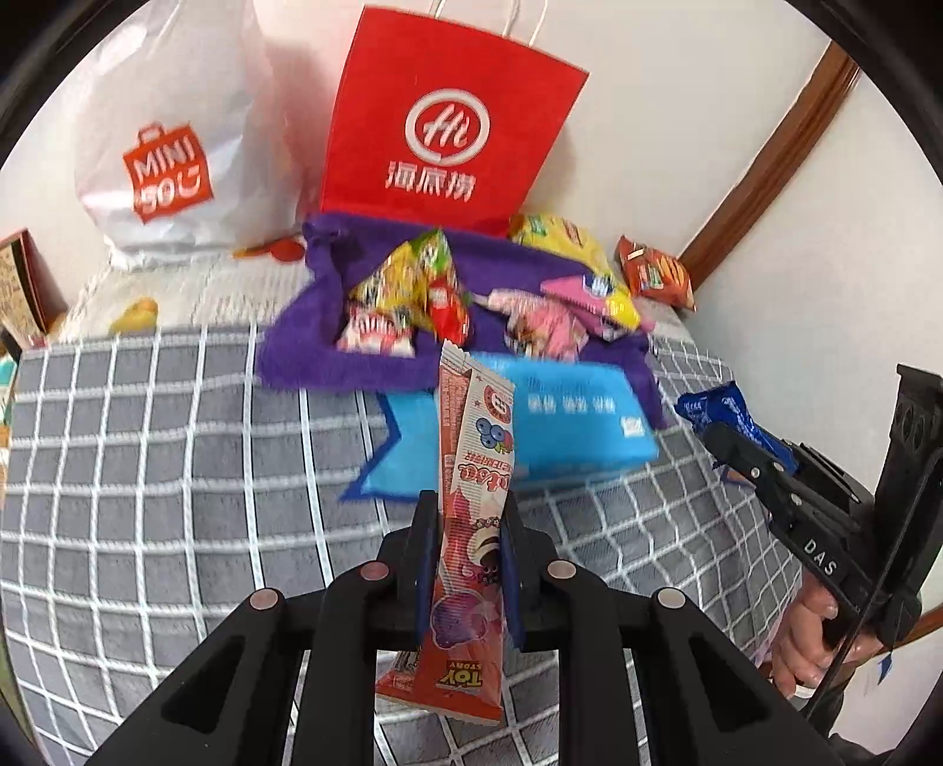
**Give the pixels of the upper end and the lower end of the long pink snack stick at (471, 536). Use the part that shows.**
(482, 346) and (457, 722)

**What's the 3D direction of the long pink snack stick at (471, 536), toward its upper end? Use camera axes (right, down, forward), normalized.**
[0.06, -0.87, 0.49]

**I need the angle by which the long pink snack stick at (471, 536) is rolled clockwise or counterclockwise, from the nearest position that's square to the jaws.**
5° clockwise

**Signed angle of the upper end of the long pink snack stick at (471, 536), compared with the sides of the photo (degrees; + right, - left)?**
4

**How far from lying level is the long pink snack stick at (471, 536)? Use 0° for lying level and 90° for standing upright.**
11°

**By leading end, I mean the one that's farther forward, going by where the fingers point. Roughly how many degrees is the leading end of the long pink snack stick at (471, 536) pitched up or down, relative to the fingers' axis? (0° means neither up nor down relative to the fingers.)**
50° up

